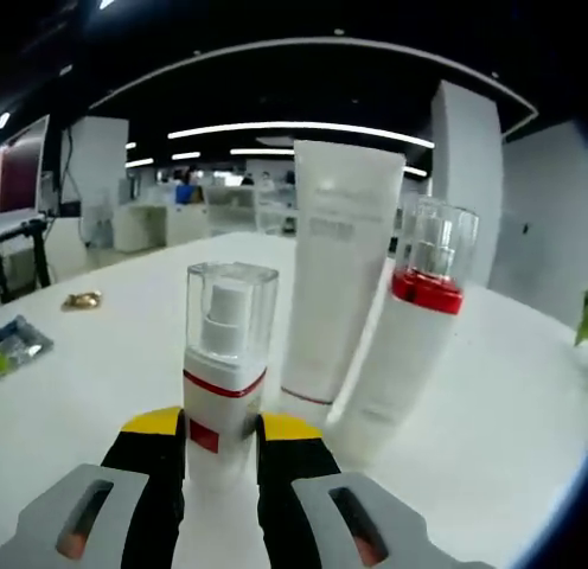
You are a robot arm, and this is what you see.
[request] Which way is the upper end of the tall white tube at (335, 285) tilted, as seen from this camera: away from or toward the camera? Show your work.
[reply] Ends: upper (350, 145); lower (296, 421)
Axis, lower to upper (right, down, forward): (0.15, -0.95, -0.29)
Result: toward the camera
